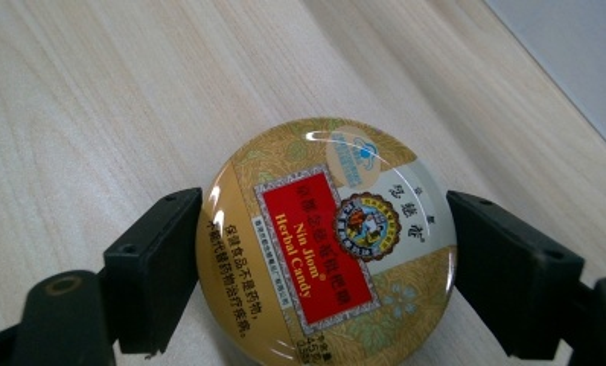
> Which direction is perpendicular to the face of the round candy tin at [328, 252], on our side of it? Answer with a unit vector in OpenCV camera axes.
[0.06, -0.20, -0.98]
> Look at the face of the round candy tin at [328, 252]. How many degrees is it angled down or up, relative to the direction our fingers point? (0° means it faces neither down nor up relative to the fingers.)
30° up
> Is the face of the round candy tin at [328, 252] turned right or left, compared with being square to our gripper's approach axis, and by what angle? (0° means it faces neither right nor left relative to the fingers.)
0°
